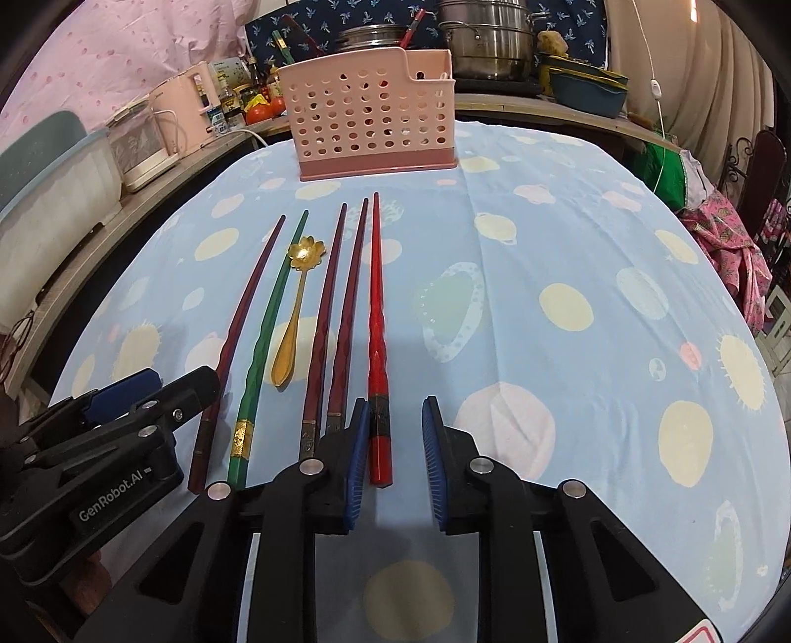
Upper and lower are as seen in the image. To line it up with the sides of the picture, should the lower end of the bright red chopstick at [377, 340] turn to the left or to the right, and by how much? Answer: Turn it to the left by 1 deg.
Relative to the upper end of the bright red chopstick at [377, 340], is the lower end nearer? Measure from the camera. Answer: Yes.
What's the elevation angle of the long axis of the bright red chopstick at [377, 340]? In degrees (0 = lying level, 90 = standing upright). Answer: 0 deg.
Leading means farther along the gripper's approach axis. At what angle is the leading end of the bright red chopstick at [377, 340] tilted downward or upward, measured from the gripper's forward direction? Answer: Upward by 36 deg.
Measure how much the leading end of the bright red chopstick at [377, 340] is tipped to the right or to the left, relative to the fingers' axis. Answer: To the left by 4 deg.
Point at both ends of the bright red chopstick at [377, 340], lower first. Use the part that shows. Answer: [381, 487] and [376, 192]
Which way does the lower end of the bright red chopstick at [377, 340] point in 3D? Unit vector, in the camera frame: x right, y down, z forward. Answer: x=0.05, y=0.75, z=-0.66
